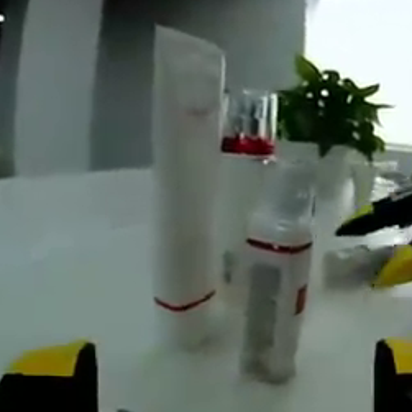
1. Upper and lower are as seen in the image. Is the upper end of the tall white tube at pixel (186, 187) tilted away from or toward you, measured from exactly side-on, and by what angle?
Toward me by 8°.
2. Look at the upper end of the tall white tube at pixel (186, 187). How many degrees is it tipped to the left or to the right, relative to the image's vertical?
To the right by 2°.
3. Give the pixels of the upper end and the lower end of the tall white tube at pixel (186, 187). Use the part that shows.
(195, 27) and (183, 347)
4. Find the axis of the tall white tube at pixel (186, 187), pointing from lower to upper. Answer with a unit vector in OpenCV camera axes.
x=0.04, y=-0.99, z=-0.16
